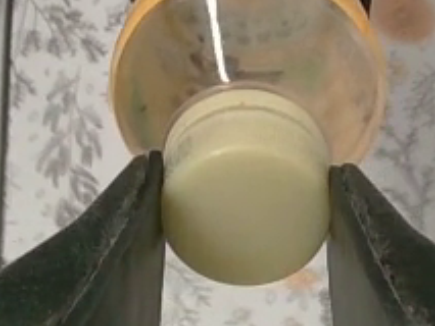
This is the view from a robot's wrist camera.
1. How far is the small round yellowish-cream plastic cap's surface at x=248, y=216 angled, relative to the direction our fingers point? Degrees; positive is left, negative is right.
-4
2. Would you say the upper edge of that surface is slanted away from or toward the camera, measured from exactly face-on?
toward the camera
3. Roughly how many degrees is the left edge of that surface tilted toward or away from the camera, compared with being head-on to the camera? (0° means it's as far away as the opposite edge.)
toward the camera by 3 deg
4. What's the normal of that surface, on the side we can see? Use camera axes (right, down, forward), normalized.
x=0.00, y=0.46, z=-0.89
